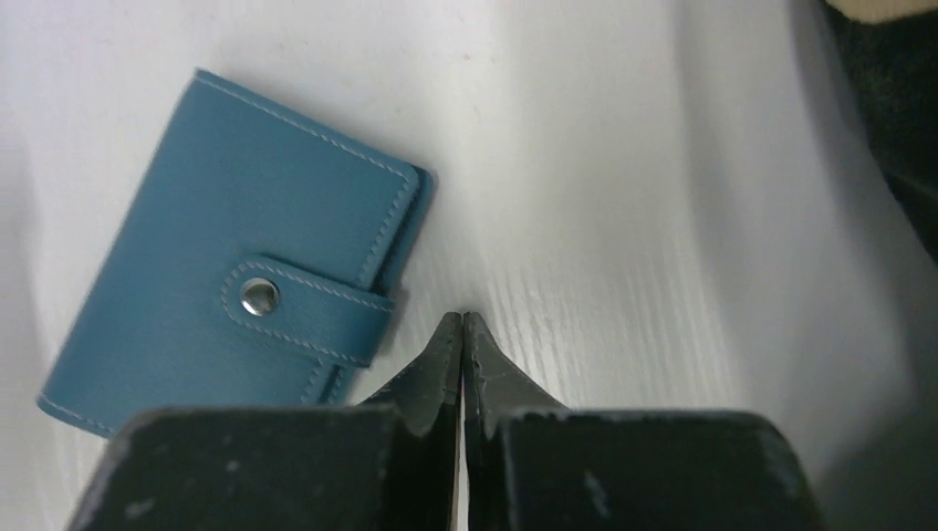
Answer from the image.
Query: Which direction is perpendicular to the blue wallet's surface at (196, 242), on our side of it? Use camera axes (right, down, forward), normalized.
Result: x=0.02, y=-0.01, z=-1.00
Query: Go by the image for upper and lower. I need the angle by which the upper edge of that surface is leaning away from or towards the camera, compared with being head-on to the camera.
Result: Away by 4°.
